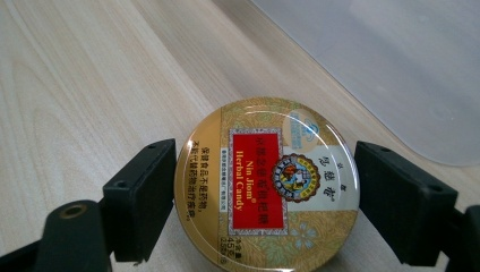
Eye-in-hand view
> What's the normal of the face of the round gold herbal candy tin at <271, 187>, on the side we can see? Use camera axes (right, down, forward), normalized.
(-0.04, -0.36, -0.93)
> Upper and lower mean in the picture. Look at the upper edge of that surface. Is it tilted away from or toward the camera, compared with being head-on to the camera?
away from the camera
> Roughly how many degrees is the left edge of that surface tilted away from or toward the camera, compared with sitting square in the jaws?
away from the camera by 3 degrees
